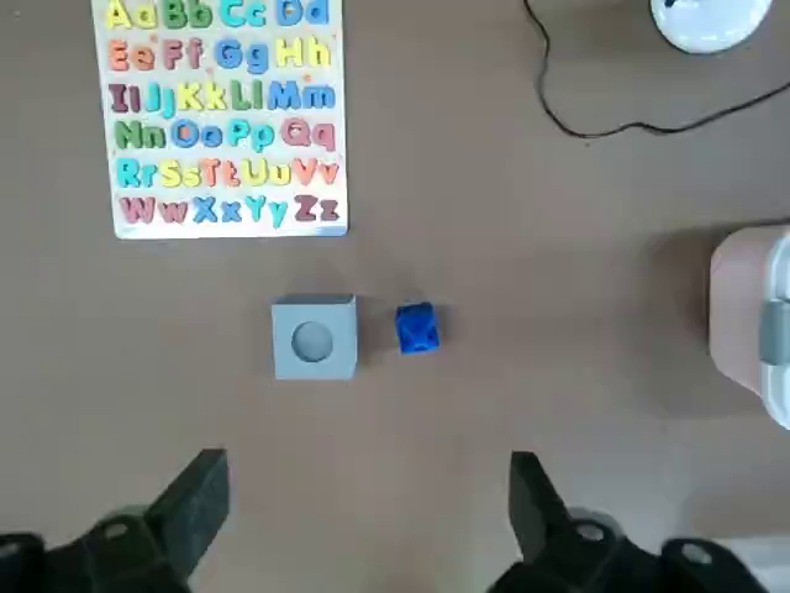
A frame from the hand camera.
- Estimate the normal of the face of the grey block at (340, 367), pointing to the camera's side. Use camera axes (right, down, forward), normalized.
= (-0.02, 0.15, -0.99)
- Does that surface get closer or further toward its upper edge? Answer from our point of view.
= closer
